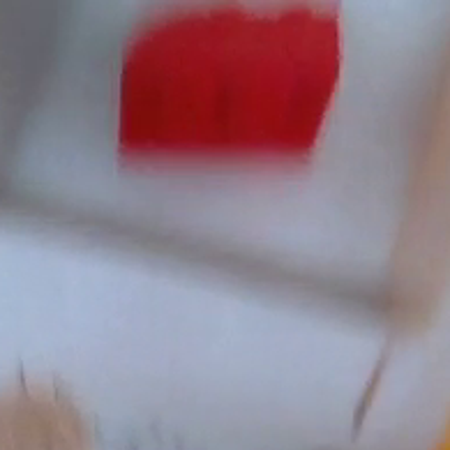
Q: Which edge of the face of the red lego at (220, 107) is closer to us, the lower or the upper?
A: Upper.
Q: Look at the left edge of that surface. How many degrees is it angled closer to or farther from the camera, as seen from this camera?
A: 4 degrees closer.
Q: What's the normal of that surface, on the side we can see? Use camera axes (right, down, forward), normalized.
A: (0.05, 0.73, -0.68)
